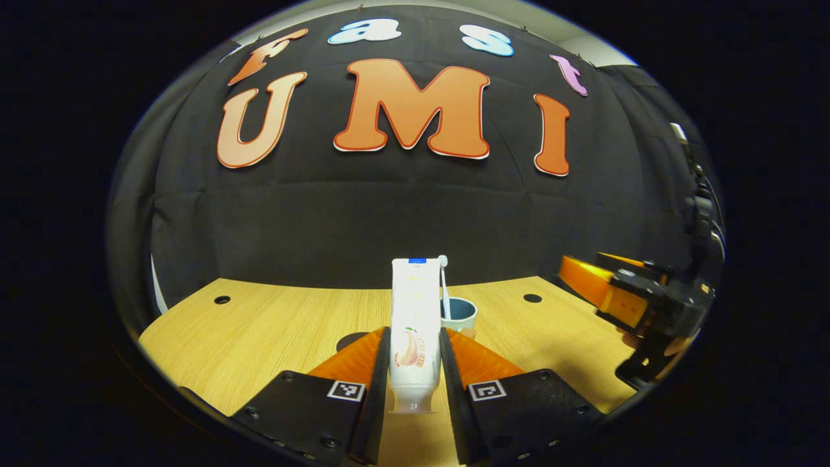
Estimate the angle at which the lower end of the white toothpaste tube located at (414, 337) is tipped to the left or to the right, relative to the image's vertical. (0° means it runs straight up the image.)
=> 2° left
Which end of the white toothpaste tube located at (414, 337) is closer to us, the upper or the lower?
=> lower
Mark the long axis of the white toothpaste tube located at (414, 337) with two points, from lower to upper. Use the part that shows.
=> (411, 413) and (416, 258)
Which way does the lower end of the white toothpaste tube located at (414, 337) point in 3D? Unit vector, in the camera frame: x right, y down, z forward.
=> [-0.02, 0.74, -0.67]
